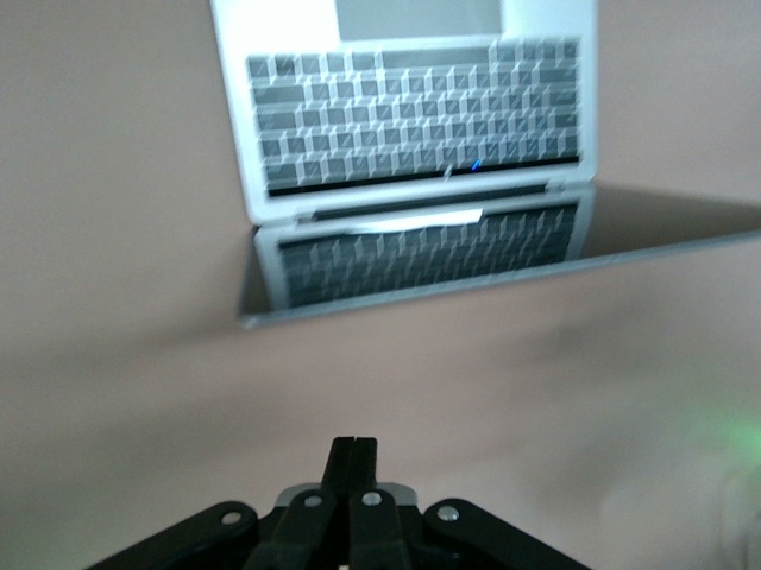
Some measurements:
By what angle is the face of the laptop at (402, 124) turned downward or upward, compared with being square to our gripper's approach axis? down by 8 deg
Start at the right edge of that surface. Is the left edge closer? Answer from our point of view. yes
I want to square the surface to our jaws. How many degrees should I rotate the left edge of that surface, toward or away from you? turn it away from me by 13 deg
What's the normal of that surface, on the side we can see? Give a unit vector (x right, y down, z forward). [0.22, 0.21, -0.95]
